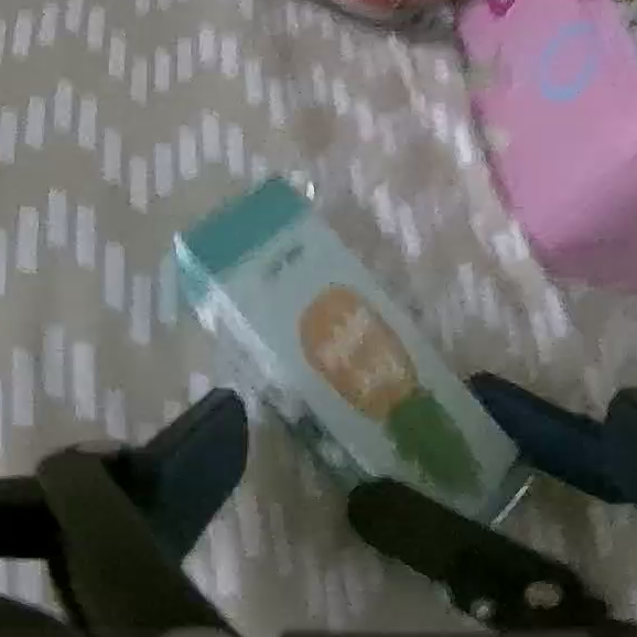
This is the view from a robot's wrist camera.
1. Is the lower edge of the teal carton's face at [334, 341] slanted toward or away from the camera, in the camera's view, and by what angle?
25 degrees toward
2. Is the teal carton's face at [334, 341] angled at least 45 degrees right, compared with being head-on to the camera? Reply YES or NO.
NO
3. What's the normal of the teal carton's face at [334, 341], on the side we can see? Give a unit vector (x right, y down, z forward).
x=0.50, y=-0.38, z=-0.78
